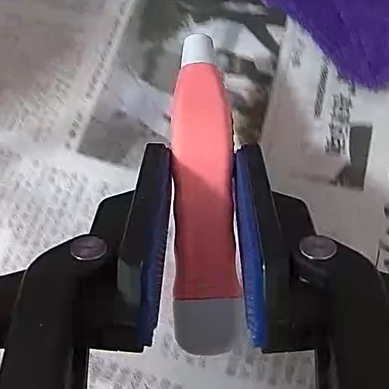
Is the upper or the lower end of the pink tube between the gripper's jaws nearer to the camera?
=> Lower.
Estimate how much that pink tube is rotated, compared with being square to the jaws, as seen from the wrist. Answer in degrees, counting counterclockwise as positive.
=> 3
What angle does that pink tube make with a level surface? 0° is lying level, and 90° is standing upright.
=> 3 degrees.
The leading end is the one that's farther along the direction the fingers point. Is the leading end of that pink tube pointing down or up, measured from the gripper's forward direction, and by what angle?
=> 46 degrees up.
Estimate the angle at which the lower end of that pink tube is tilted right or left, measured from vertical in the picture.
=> 2 degrees right.
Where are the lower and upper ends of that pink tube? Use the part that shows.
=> (210, 355) and (198, 33)
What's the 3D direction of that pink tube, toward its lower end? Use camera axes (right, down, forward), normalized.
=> [0.03, 0.98, -0.18]
